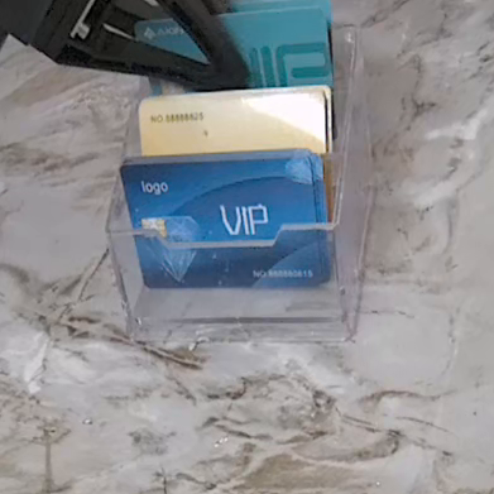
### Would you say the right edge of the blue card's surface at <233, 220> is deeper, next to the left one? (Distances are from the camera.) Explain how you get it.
Normal (right, down, forward): [-0.30, 0.34, -0.89]
Result: Nope

